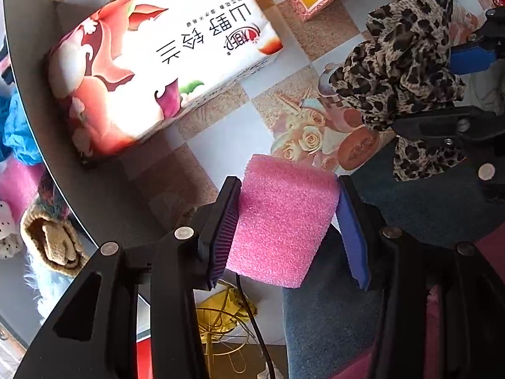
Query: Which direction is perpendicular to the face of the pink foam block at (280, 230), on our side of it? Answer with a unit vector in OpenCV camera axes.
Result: x=-0.20, y=0.44, z=-0.87
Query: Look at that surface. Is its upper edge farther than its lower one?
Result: no
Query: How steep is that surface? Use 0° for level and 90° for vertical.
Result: 23°
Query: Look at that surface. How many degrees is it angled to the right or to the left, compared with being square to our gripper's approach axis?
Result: 5° left
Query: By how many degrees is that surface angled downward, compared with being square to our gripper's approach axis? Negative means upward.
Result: -4
